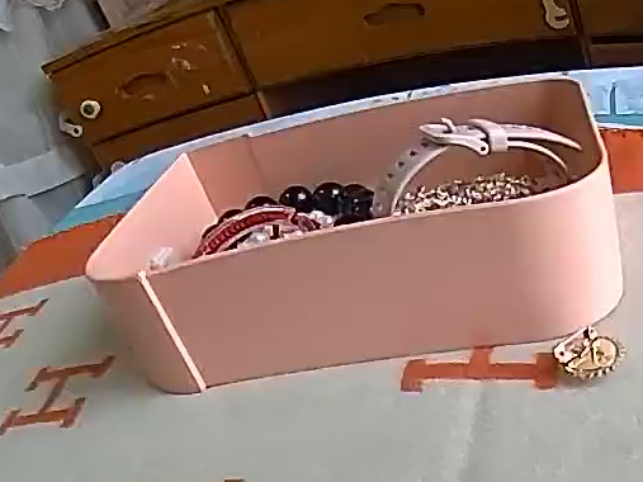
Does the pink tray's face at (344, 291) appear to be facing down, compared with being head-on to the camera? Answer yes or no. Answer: yes
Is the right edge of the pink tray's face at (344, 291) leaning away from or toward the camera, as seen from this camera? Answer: toward
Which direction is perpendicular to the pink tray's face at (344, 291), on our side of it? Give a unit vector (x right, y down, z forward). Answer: [-0.18, 0.45, -0.87]
